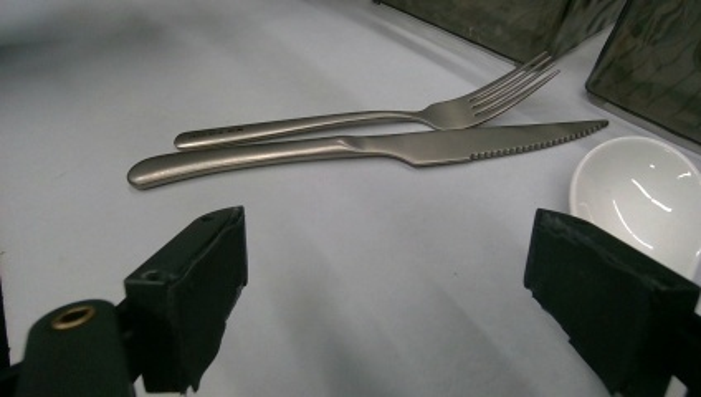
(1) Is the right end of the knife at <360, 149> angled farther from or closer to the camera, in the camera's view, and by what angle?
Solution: 3 degrees closer to the camera
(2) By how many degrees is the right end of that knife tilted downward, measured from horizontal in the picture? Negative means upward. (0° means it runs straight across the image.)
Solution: -4
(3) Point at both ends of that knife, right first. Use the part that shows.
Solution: <607, 133> and <125, 165>
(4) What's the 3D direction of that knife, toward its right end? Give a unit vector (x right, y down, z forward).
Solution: (1.00, -0.06, -0.07)
